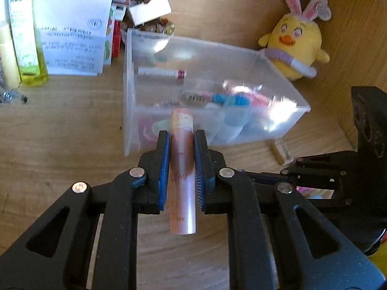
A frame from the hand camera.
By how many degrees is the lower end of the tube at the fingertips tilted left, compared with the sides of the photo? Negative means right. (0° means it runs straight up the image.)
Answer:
-2
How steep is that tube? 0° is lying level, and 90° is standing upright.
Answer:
19 deg
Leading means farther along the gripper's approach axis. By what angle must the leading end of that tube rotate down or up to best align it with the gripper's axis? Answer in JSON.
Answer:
{"turn": "down", "degrees": 43}
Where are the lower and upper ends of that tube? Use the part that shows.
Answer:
(184,234) and (180,108)
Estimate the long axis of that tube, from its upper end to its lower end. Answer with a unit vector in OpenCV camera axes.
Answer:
[0.05, 0.97, -0.25]
